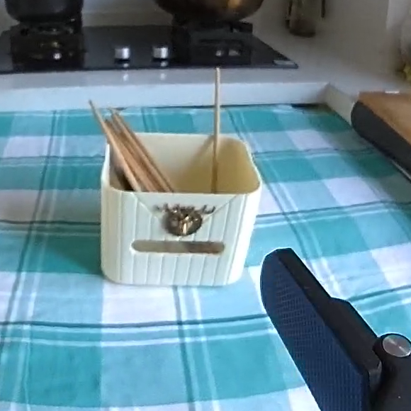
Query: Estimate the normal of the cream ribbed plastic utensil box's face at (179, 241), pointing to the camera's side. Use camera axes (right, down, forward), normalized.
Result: [0.11, 0.59, -0.80]
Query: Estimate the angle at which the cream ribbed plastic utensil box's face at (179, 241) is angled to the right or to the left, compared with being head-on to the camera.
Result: Right by 4 deg
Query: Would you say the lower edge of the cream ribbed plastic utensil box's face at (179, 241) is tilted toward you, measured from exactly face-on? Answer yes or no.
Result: No
